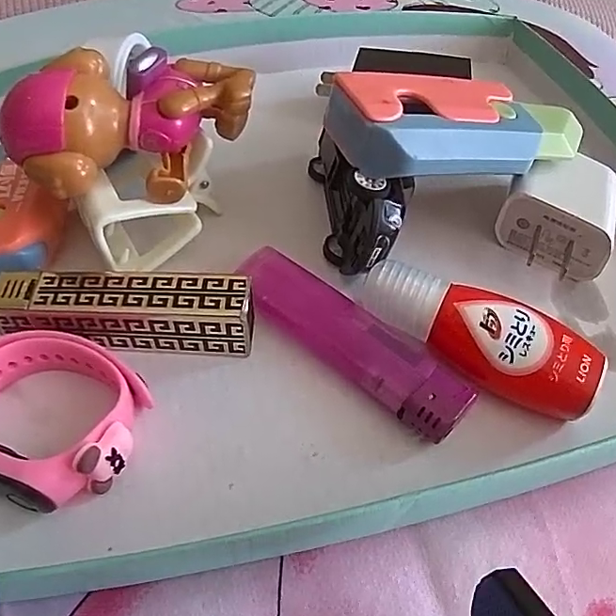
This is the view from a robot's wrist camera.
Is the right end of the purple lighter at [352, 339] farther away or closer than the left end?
Closer.
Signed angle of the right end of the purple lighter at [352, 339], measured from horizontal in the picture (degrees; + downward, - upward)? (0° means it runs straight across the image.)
38
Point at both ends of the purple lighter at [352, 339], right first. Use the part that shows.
[457, 424] and [245, 258]
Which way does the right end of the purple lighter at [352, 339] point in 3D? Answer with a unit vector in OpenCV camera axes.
[0.73, 0.56, -0.39]
